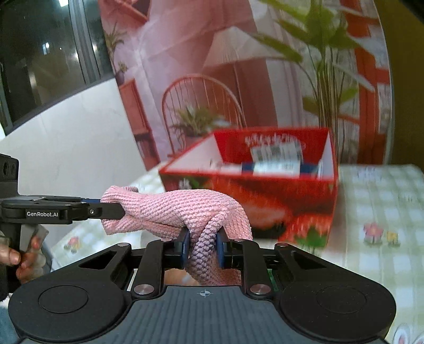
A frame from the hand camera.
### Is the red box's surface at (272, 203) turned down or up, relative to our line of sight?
down

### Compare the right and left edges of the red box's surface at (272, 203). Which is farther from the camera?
left

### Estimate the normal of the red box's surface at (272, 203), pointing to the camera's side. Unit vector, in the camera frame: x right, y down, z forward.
x=-0.48, y=0.47, z=-0.74

